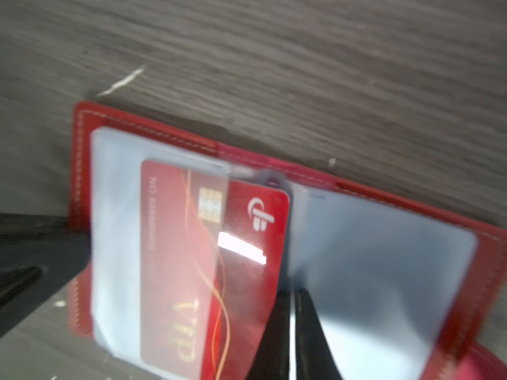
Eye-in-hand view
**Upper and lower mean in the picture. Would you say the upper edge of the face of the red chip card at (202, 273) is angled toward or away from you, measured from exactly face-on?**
Toward me

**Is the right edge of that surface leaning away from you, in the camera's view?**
No

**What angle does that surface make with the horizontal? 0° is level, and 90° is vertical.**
3°

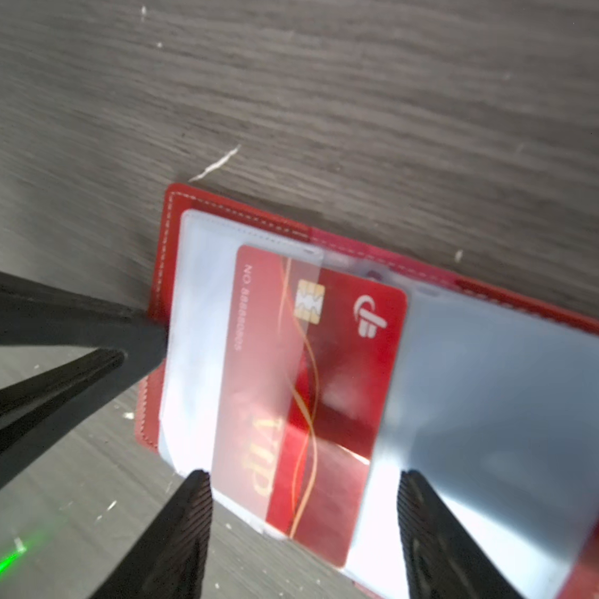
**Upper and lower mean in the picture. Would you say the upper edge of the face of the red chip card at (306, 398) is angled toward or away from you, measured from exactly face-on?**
Toward me

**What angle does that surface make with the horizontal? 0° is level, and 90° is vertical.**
3°

